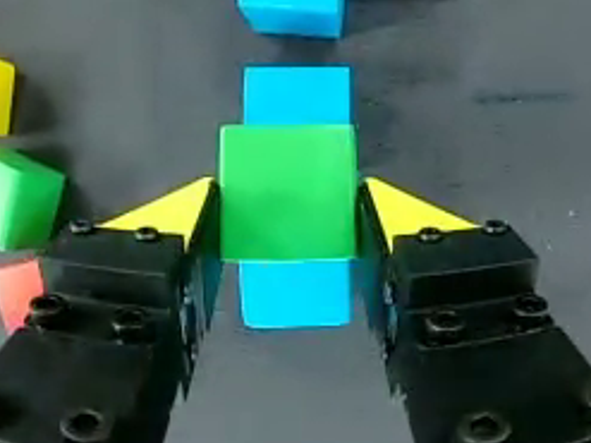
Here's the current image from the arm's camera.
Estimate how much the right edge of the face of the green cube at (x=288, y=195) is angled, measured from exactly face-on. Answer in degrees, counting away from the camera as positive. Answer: -2
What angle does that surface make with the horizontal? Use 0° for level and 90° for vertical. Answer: 7°.
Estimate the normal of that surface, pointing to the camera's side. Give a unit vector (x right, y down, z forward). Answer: x=-0.02, y=0.04, z=-1.00
